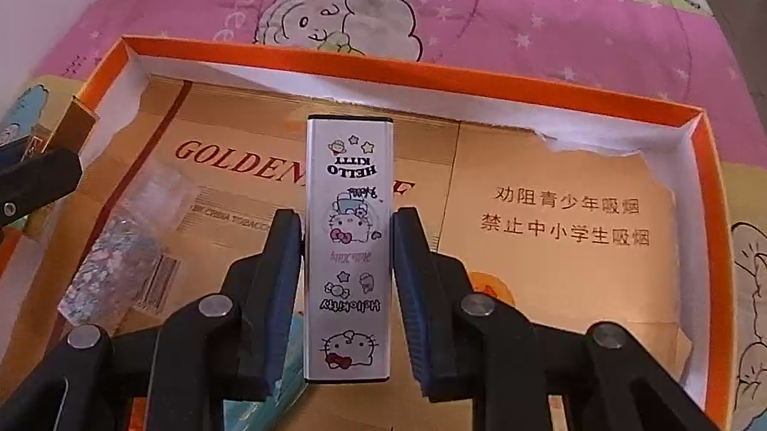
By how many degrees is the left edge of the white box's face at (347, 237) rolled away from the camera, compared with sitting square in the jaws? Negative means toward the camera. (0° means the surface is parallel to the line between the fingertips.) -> -4
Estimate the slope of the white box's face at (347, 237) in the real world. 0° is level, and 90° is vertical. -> 25 deg
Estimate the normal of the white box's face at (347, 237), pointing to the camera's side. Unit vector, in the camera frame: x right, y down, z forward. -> (0.16, -0.07, -0.99)
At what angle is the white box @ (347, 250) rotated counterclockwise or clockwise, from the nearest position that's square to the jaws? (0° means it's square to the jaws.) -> 0 deg
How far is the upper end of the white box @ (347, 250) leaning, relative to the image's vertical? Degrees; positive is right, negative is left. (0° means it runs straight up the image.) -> 0
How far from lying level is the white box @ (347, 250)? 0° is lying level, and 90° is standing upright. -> 23 deg
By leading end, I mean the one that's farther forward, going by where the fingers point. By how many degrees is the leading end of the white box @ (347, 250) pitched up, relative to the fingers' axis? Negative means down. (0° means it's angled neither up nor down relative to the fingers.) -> 57
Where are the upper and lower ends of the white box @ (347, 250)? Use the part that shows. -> (347, 116) and (347, 382)
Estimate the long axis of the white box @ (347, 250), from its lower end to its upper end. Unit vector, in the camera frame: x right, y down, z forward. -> (-0.02, -1.00, 0.07)
